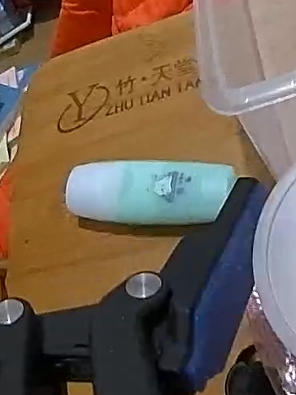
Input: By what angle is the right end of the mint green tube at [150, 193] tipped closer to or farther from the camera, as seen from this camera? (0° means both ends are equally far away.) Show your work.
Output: Ends: right [237, 192]; left [65, 192]
Axis, left to right (right, down, forward): [0.89, -0.03, -0.45]
Result: 27° closer
